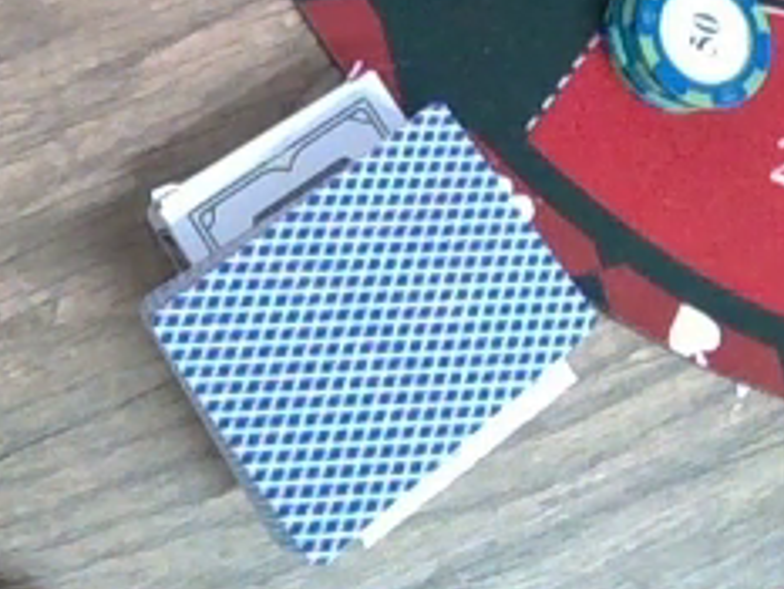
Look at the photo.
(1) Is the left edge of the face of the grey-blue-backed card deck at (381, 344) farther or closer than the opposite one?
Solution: closer
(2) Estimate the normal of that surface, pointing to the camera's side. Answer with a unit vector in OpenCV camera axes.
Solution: [0.31, -0.01, -0.95]
